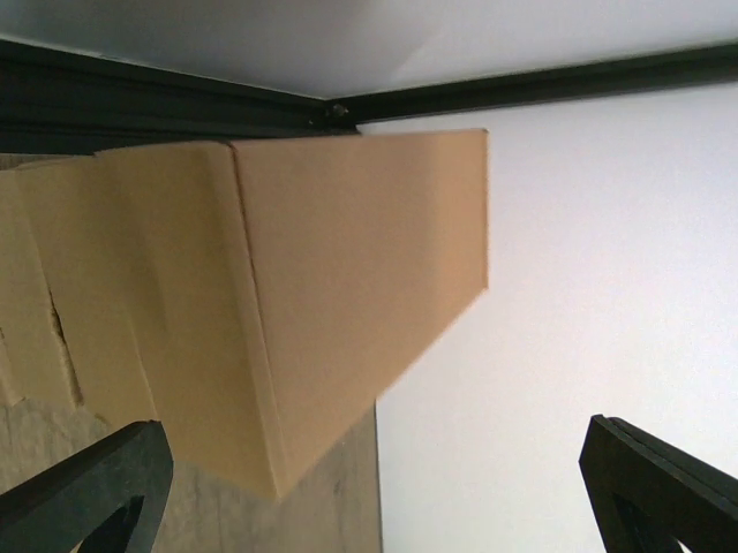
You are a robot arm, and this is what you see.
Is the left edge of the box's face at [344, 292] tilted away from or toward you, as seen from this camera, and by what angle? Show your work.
Normal (right, down, forward): (0.85, 0.06, -0.52)
Result: toward me by 55 degrees
